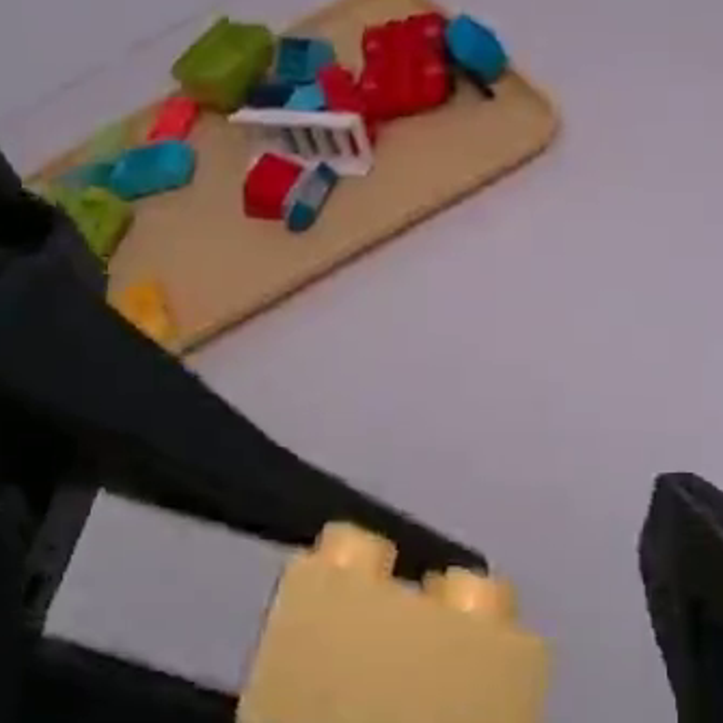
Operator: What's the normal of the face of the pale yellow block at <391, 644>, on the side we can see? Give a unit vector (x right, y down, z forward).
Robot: [0.18, -0.13, -0.98]
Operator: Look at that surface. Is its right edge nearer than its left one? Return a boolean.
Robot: false
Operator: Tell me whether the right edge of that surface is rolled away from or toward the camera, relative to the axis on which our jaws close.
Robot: away
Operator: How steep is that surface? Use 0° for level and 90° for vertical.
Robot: 40 degrees
